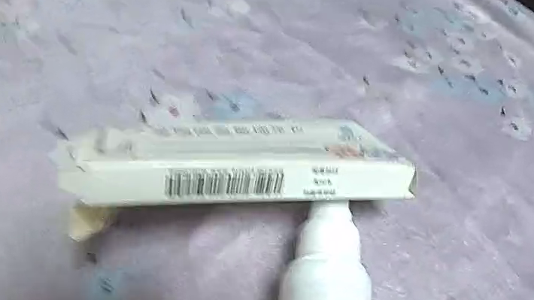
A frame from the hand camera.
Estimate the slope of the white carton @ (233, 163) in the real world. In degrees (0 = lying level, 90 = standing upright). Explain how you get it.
Ends: left (54, 174); right (415, 162)
Axis, right to left (right, down, forward): (-0.97, 0.01, -0.23)
Up: (0.04, -0.70, -0.71)
Result: 7 degrees

